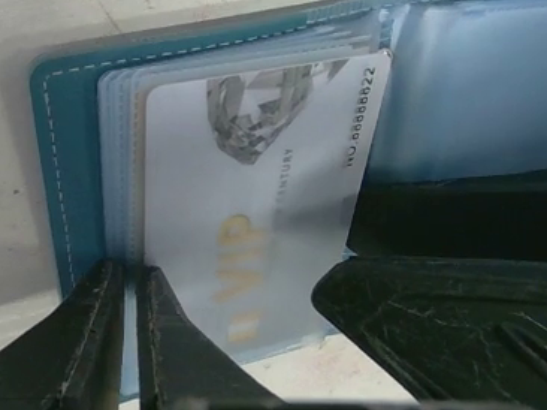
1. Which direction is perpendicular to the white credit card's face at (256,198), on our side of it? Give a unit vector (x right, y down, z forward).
(0.45, 0.53, -0.72)
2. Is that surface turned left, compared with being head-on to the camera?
No.
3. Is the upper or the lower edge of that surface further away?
The lower edge.
